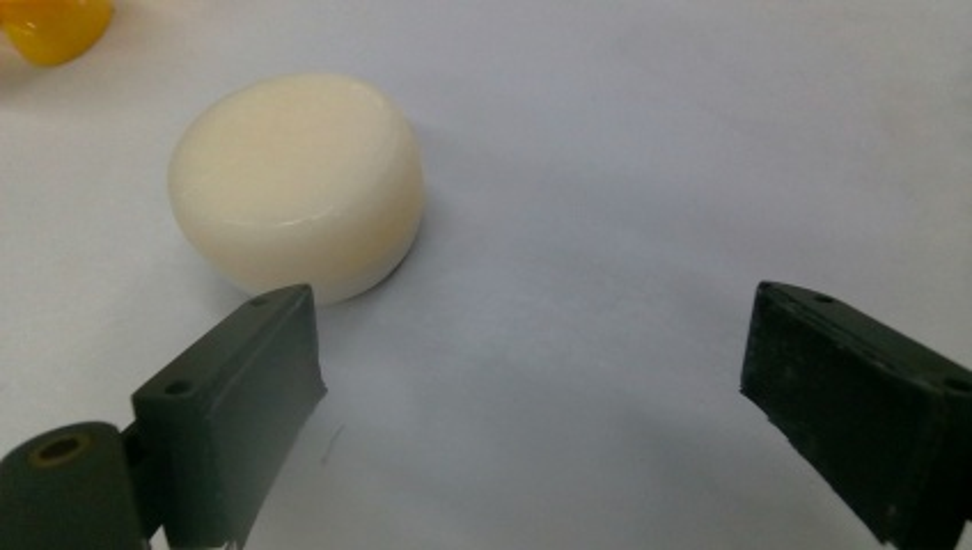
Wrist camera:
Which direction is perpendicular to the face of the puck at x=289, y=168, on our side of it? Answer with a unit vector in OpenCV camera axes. (0.01, -0.48, -0.88)
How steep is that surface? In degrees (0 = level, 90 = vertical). 2 deg
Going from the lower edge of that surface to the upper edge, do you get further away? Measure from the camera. Yes
